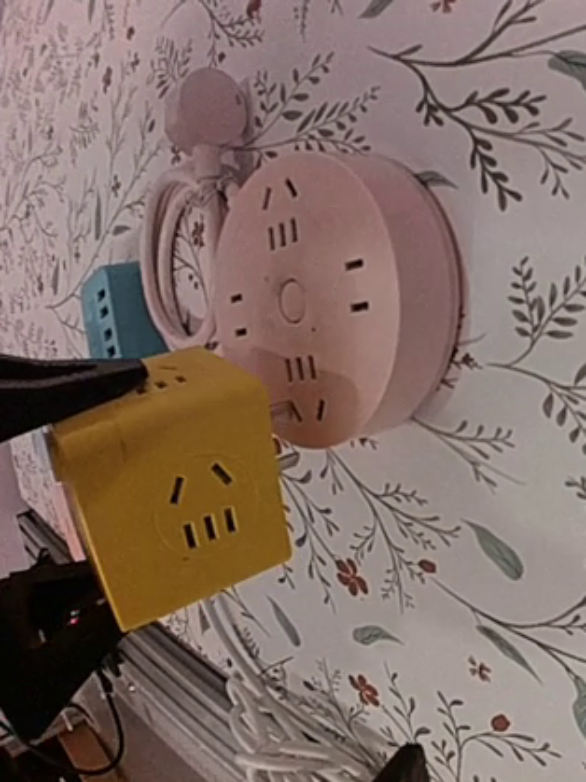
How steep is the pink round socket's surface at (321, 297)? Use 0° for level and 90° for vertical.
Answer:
0 deg.
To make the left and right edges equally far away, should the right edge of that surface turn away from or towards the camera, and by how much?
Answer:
Turn it away from the camera by 50 deg.
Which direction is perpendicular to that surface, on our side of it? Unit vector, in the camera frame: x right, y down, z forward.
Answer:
[-0.78, 0.19, -0.59]
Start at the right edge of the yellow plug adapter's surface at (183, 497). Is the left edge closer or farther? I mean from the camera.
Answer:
Closer.
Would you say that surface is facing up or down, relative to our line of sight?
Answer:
Down.
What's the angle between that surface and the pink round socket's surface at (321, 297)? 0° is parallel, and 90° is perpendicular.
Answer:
79 deg.
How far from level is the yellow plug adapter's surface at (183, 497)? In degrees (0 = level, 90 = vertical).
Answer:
79 deg.
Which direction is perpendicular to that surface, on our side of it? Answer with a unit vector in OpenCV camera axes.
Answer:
[0.47, 0.22, -0.85]
